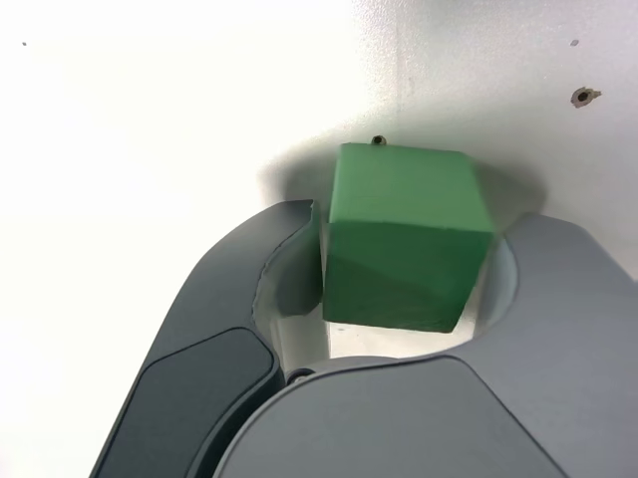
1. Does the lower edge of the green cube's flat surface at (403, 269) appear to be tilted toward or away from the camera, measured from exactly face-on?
away
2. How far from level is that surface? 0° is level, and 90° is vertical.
5 degrees
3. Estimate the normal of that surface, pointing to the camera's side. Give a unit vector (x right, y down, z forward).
(-0.10, 0.57, -0.81)
